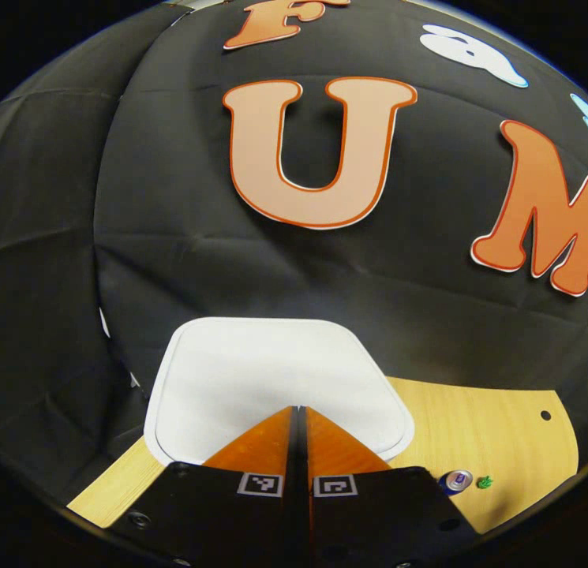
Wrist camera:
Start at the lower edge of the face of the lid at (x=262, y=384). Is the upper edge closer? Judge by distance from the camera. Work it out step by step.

Normal (right, down, forward): (0.15, -0.93, -0.35)
Result: no

